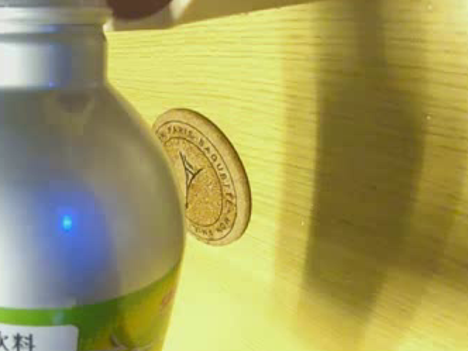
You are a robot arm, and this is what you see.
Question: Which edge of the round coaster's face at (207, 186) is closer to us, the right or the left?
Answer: the right edge

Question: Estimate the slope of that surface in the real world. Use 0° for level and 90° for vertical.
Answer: 1°

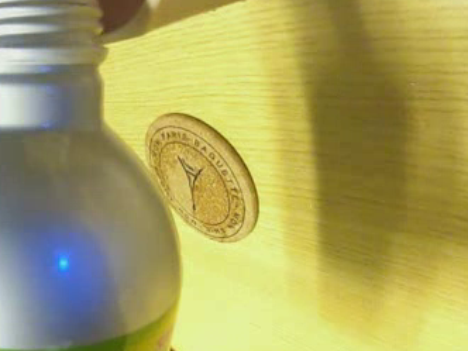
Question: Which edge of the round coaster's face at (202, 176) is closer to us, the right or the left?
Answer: the right edge

